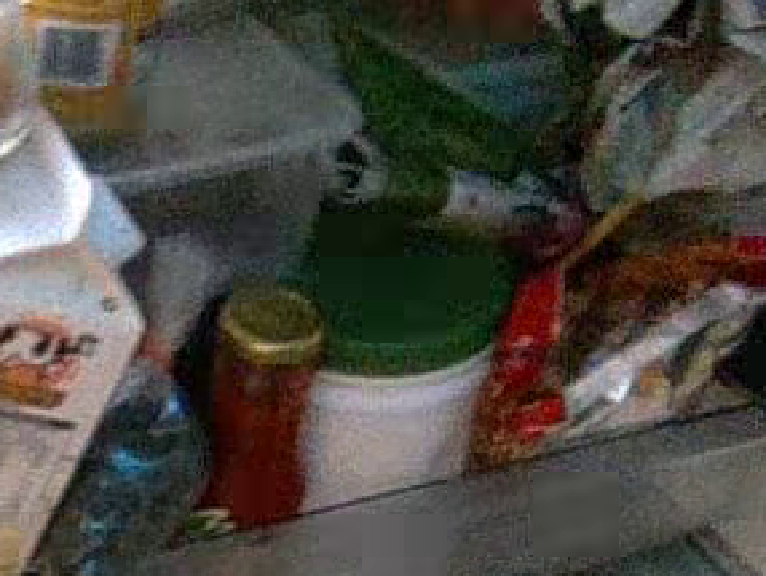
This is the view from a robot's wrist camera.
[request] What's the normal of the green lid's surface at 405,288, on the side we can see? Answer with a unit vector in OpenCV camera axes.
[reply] [0.35, -0.52, -0.78]
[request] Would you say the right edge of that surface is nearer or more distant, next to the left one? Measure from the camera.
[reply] More distant
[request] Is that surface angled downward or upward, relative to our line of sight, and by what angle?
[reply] 34° up
